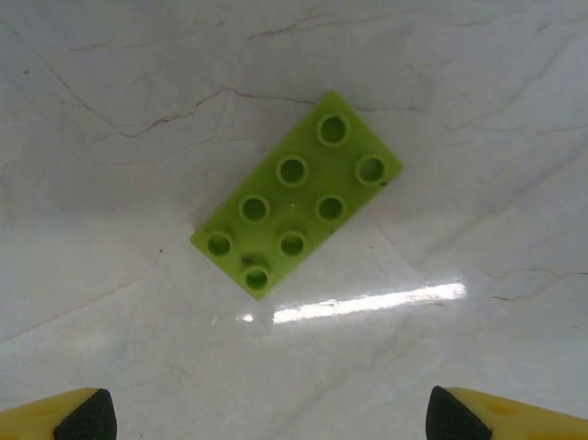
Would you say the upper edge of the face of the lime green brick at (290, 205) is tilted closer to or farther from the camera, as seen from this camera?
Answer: Closer to the camera.
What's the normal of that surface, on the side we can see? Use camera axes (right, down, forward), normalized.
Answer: (-0.01, 0.23, -0.97)
